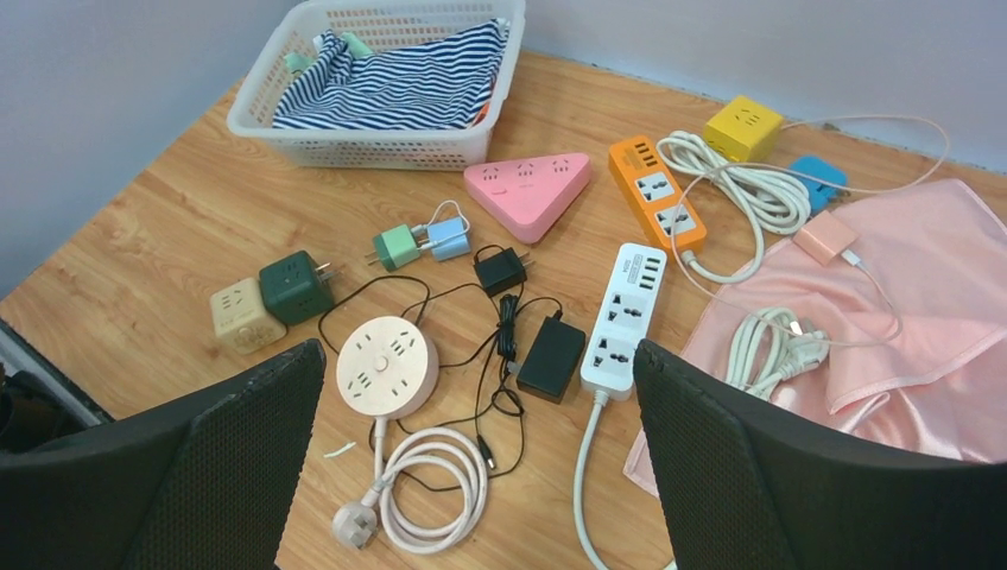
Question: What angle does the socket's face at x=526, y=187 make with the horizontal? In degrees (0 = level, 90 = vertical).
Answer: 10°.

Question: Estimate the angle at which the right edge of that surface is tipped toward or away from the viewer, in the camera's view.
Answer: 11° toward.

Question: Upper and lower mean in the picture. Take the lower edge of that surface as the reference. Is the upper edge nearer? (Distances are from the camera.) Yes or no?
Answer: No.

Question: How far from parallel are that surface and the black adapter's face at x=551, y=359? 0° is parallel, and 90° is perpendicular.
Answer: 11°.

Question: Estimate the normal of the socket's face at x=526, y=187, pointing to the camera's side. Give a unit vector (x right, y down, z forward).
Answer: (-0.16, -0.63, -0.76)

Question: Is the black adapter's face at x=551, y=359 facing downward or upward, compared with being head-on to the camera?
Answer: Up.

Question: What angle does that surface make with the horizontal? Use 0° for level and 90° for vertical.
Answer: 3°.

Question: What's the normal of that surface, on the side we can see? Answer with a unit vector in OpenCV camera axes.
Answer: (-0.10, -0.48, -0.87)

